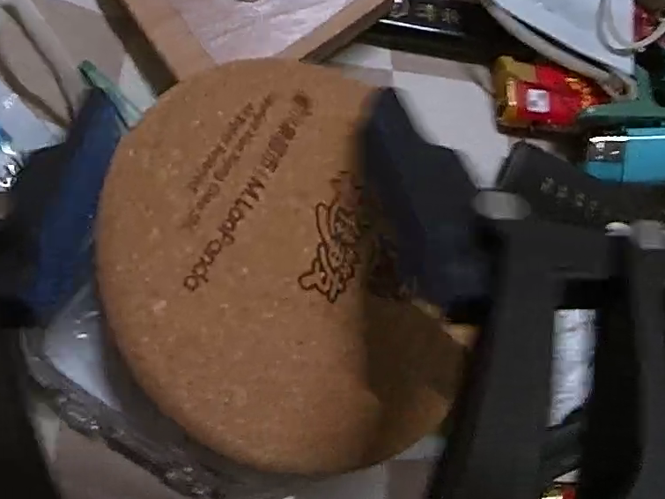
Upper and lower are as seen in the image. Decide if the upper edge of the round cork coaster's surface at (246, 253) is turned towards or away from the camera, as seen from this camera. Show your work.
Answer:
Normal (right, down, forward): x=0.21, y=-0.23, z=-0.95
Result: Away from the camera.
